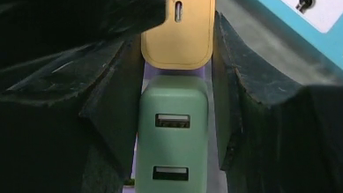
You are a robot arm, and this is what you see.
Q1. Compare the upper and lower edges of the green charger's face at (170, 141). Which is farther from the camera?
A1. lower

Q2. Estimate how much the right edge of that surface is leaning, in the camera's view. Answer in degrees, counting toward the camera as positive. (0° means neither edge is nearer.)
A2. 1

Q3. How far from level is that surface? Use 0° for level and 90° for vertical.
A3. 5°

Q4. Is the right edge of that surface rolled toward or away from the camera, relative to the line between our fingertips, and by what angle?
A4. away by 3°

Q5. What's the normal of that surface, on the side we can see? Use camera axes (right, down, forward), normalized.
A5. [-0.02, 0.23, -0.97]

